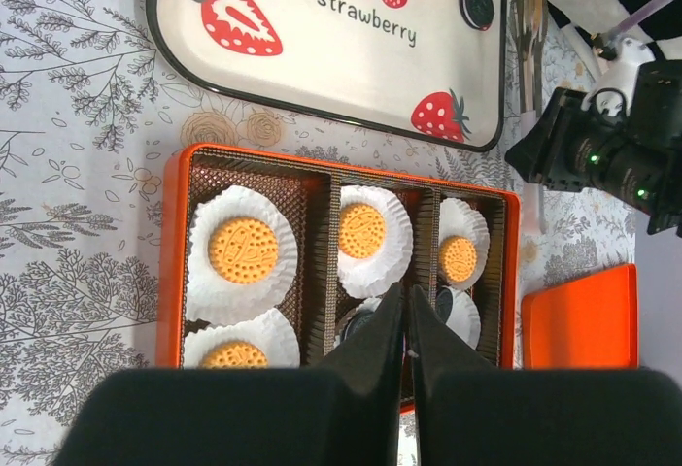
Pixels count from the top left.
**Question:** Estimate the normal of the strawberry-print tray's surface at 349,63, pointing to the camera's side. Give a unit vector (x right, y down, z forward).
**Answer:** x=0.50, y=0.01, z=-0.87

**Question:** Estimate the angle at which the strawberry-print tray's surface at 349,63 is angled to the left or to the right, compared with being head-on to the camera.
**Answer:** 33° to the right

